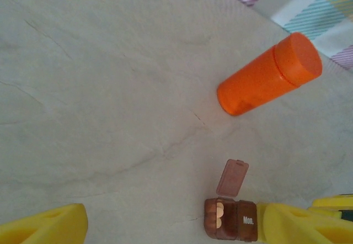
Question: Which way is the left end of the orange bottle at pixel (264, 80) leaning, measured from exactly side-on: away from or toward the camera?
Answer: away

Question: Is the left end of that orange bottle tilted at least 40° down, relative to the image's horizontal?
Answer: no

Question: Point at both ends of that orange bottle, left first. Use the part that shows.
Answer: (220, 104) and (316, 50)

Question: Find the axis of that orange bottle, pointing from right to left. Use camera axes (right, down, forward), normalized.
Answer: x=-0.52, y=0.32, z=0.80

